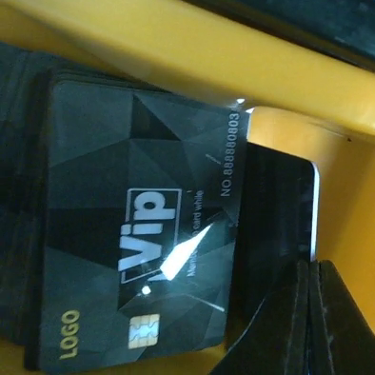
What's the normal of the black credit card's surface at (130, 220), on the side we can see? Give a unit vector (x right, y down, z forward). [0.17, 0.31, -0.93]
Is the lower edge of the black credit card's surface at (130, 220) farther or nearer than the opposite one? Farther
